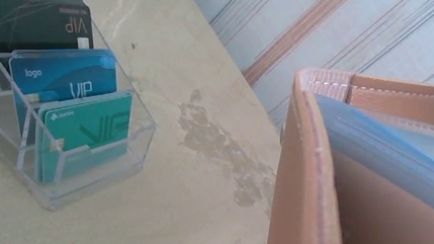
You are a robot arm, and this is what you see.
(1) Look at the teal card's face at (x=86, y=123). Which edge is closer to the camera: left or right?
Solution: the left edge
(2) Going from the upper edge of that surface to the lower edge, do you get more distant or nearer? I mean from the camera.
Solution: more distant
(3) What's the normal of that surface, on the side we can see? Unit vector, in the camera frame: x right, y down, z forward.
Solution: (0.86, 0.35, -0.38)
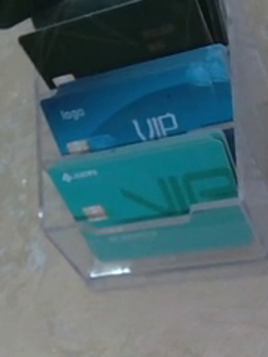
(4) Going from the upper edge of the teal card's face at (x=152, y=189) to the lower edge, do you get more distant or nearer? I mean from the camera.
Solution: more distant
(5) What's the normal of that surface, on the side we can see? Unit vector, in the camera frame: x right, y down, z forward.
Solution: (-0.32, 0.47, -0.82)
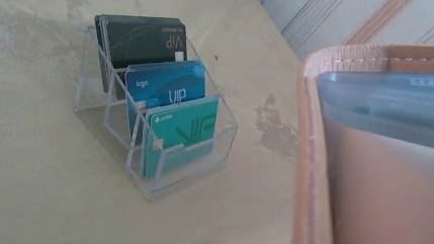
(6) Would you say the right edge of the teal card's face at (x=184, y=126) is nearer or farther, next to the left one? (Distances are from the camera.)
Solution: farther
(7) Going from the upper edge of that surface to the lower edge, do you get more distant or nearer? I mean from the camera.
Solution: more distant
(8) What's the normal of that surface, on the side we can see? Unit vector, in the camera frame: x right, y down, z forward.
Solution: (0.80, 0.30, -0.52)
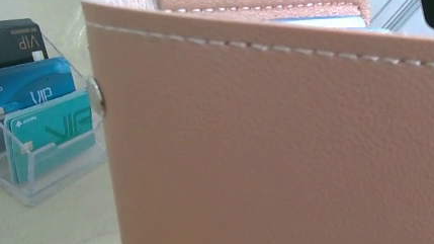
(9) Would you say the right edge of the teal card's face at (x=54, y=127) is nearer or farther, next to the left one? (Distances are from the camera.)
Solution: farther
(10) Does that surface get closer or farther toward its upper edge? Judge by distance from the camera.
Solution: closer
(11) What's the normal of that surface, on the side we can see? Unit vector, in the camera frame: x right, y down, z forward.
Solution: (0.92, 0.18, -0.35)
